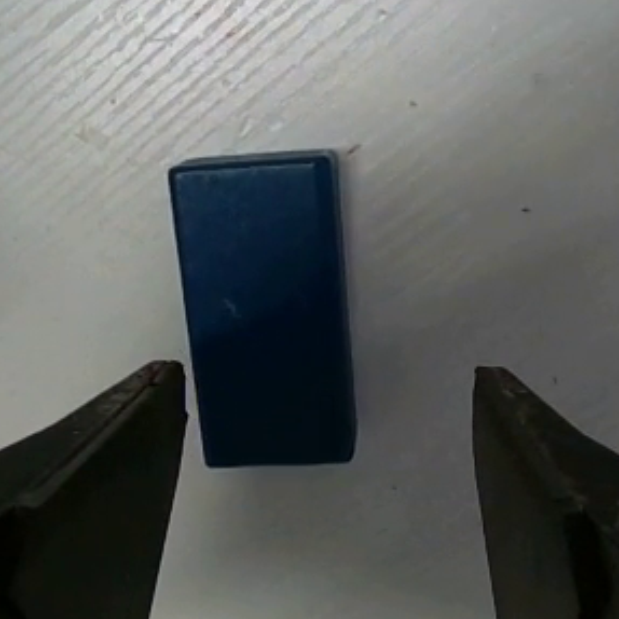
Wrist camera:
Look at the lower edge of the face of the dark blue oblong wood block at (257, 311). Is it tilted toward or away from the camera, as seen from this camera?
away
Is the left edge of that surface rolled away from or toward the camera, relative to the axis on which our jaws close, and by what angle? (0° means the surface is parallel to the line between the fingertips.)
4 deg away
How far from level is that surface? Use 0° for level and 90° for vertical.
1 deg
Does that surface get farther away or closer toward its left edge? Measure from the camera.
farther away
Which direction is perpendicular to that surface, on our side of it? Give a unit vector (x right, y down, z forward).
(-0.13, 0.30, -0.95)
